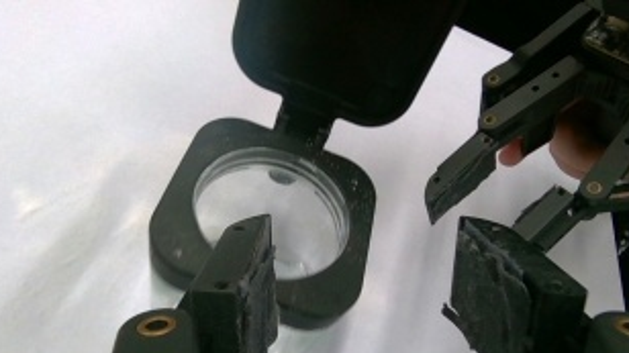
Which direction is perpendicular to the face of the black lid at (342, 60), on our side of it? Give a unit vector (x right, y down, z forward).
(-0.19, 0.50, -0.85)
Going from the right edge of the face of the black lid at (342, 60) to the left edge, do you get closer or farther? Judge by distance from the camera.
farther
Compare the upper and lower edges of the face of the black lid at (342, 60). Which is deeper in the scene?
lower
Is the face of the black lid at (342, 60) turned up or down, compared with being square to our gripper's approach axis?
down
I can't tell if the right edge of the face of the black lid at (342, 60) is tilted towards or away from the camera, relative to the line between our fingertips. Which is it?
towards
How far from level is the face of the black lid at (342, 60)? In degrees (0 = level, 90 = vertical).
75 degrees
